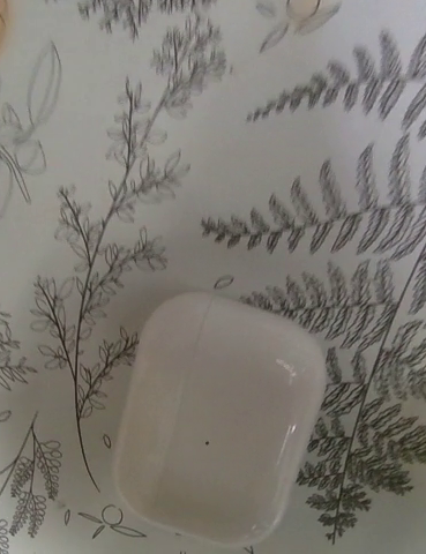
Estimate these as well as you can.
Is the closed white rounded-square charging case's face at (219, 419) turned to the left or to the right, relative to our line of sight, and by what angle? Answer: left by 11°
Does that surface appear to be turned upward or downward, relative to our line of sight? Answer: down
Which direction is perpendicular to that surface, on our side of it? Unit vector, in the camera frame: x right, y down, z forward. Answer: (-0.19, 0.14, -0.97)
